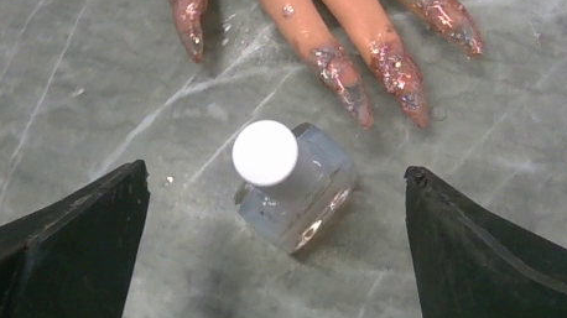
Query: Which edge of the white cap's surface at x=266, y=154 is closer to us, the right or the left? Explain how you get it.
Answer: Normal (right, down, forward): [-0.16, -0.21, -0.97]
Result: the right edge
